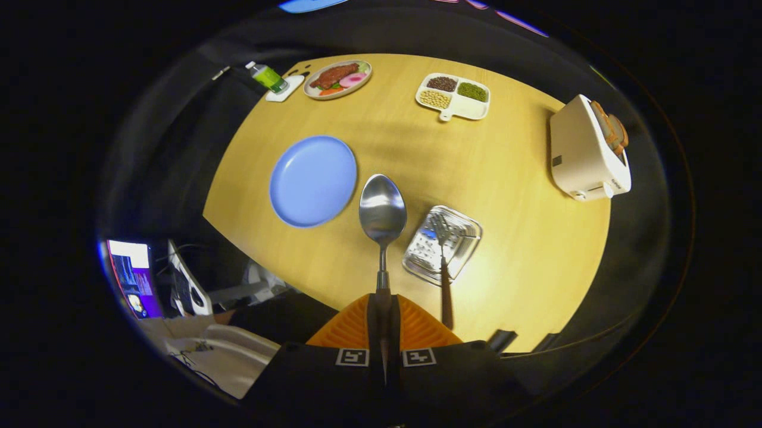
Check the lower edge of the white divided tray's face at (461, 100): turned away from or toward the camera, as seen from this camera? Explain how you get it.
Normal (right, down, forward): x=-0.23, y=-0.17, z=-0.96
Result: Toward the camera
